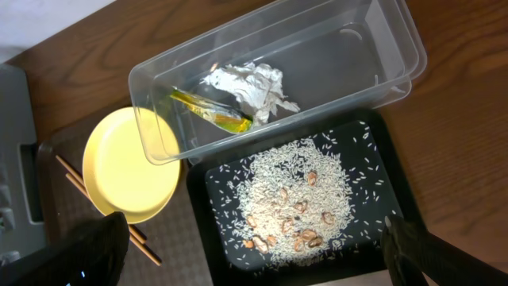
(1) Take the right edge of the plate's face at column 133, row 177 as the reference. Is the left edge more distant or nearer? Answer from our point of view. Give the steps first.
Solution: Normal (right, down, forward): [-0.24, -0.06, -0.97]
Result: more distant
